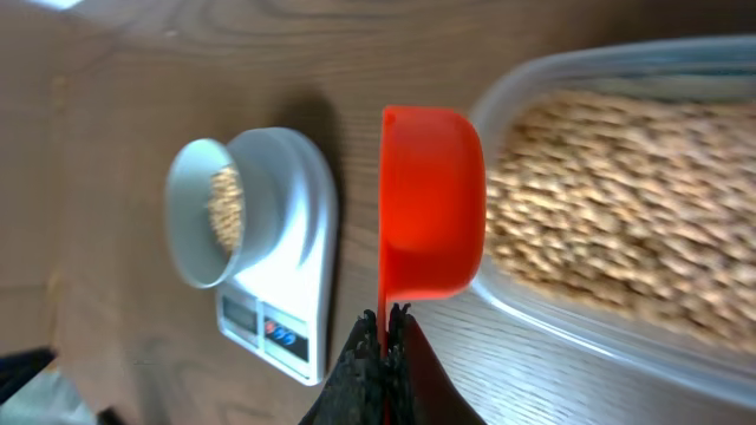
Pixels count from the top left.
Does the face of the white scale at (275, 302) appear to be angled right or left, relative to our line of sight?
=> left
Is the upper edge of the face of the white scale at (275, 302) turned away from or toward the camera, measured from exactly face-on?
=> toward the camera
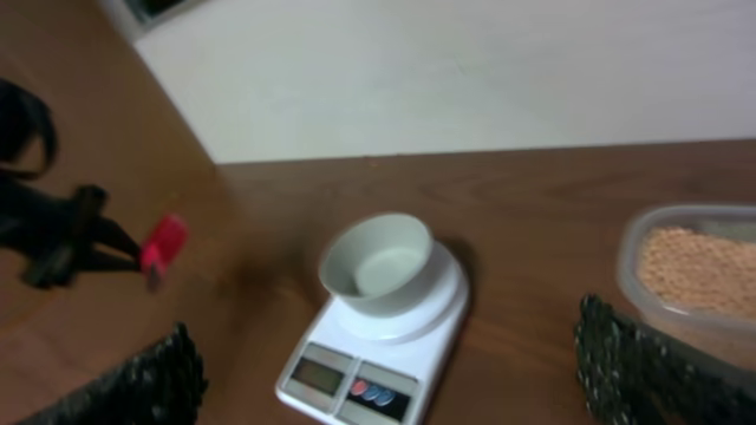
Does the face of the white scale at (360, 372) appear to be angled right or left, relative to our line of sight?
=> left
